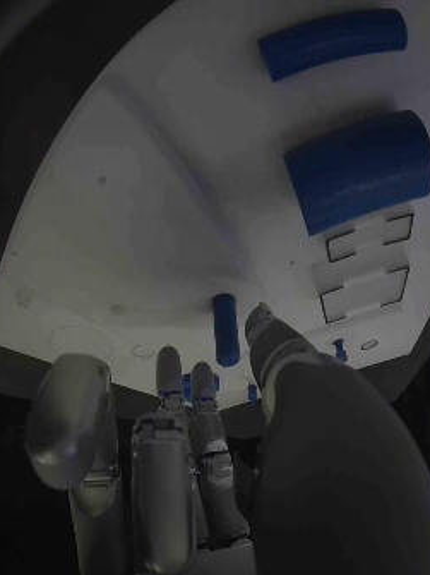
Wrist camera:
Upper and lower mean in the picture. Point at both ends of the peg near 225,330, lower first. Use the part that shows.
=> 228,366 and 223,293
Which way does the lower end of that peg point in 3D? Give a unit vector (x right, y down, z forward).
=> (0.06, 0.83, -0.55)
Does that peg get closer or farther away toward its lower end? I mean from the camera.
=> closer
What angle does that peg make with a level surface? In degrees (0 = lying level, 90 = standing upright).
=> 84 degrees
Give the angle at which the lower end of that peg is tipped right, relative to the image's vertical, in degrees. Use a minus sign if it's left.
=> 4
